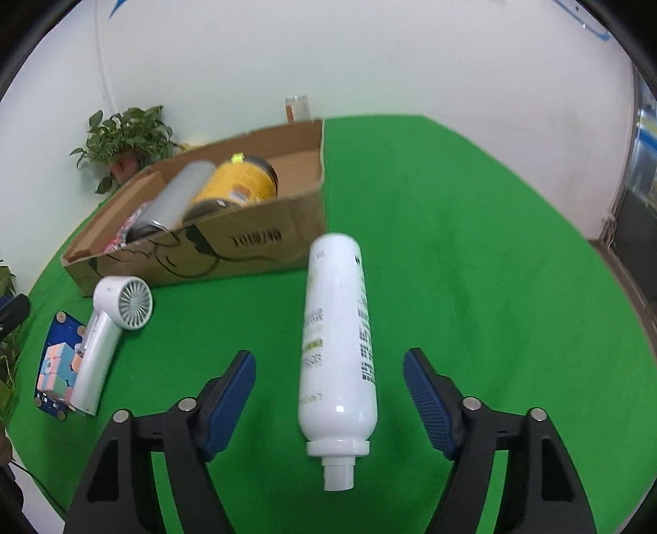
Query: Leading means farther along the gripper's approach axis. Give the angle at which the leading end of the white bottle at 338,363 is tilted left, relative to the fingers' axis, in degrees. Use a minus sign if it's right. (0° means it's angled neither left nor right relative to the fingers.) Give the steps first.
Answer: Ends: upper 339,233; lower 335,491
Axis, lower to upper (right, down, forward): [0.03, -0.73, 0.69]
Fingers: [0.00, -0.18, 0.98]
Result: -2
